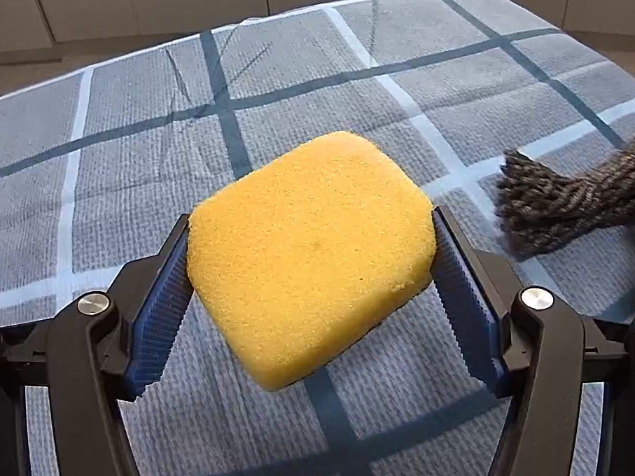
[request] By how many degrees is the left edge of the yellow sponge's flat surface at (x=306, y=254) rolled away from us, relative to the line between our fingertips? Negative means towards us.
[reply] 1
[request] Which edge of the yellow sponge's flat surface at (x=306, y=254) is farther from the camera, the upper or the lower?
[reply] the upper edge
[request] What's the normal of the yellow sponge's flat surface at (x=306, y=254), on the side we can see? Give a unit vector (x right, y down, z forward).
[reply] (0.01, -0.41, -0.91)
